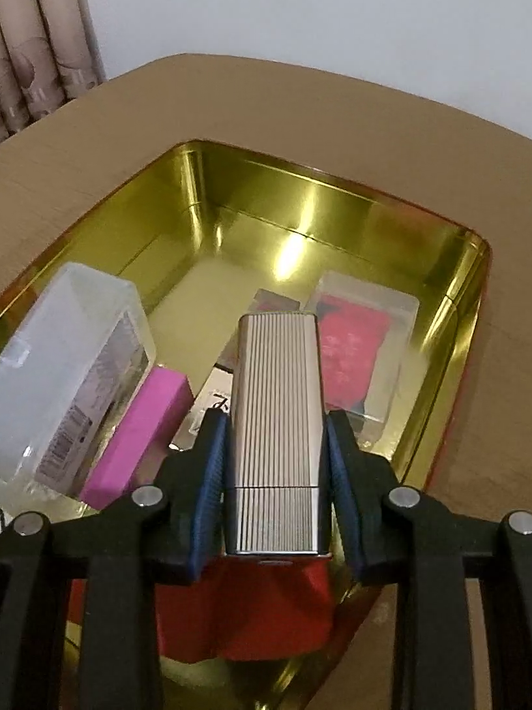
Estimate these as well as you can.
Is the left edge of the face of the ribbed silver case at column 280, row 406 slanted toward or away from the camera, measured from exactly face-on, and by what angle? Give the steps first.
Normal (right, down, forward): [-0.06, -0.57, -0.82]
Result: Away from the camera by 2 degrees.
